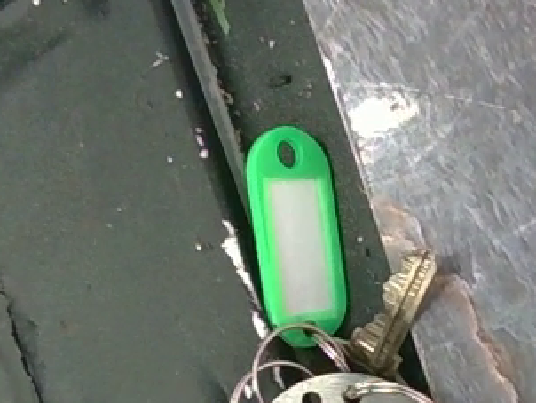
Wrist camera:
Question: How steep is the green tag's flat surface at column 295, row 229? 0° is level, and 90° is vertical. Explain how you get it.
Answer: Normal (right, down, forward): x=-0.19, y=-0.11, z=-0.98
Up: x=-0.33, y=-0.04, z=-0.94
Result: 9 degrees.

